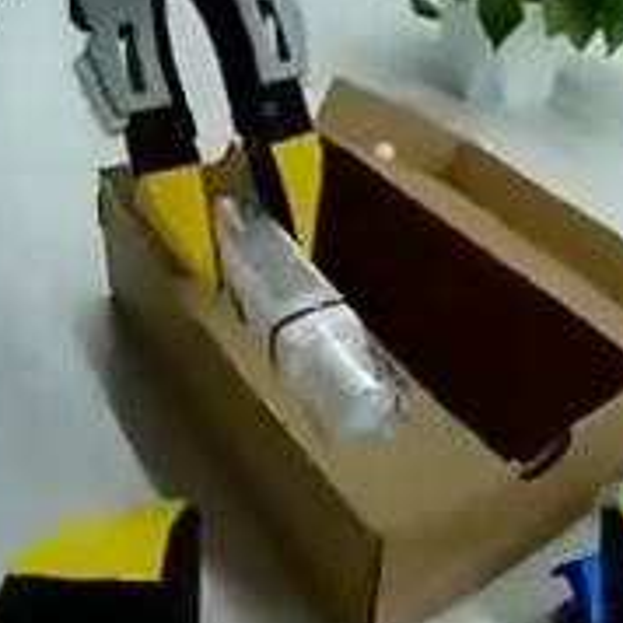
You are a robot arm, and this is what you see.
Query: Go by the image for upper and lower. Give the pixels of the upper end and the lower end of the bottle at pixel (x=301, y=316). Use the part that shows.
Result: (x=220, y=198) and (x=384, y=431)
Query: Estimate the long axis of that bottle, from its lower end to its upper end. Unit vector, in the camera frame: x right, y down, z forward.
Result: x=-0.43, y=-0.60, z=0.67
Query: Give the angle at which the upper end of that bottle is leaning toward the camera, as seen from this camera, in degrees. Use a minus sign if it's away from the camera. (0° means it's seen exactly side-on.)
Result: -44
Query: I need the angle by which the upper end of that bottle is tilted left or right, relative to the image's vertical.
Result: 35 degrees left
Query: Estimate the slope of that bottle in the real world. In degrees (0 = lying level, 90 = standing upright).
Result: 3 degrees
